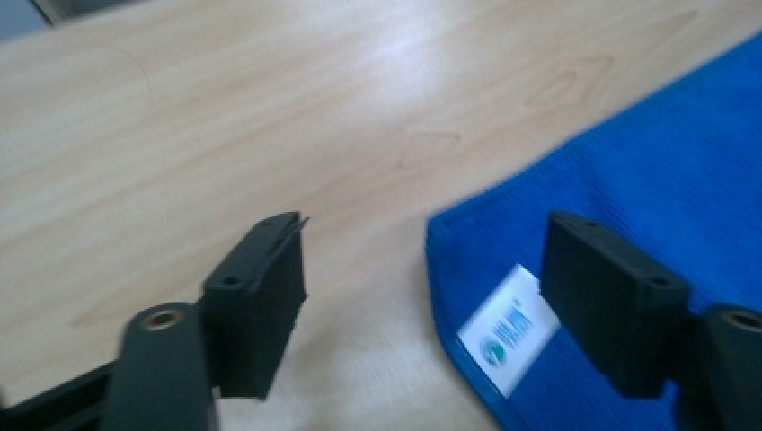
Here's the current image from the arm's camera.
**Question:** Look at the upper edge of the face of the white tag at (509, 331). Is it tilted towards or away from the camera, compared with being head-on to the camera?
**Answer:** Away from the camera.

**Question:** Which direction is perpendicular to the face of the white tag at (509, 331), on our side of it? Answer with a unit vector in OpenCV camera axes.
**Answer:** [-0.02, -0.52, -0.86]

